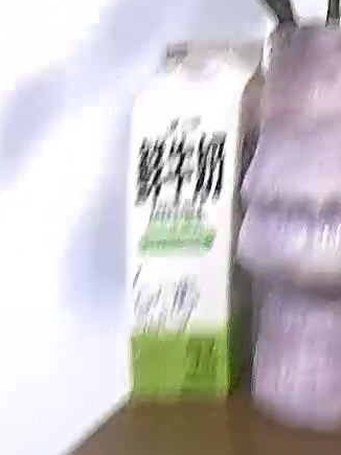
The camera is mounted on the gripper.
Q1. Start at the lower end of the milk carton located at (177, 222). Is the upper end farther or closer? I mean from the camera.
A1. closer

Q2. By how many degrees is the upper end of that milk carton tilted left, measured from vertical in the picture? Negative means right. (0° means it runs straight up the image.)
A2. -1

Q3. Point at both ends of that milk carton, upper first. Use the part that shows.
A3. (191, 42) and (184, 404)

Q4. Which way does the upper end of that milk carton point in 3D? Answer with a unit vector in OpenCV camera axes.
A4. (-0.07, -0.98, -0.16)

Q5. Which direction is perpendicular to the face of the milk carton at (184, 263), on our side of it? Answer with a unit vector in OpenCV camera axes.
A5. (-0.36, 0.19, -0.91)

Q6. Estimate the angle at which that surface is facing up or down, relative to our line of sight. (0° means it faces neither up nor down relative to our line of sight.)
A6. down by 14 degrees

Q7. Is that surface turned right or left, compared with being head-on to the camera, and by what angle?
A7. left by 20 degrees

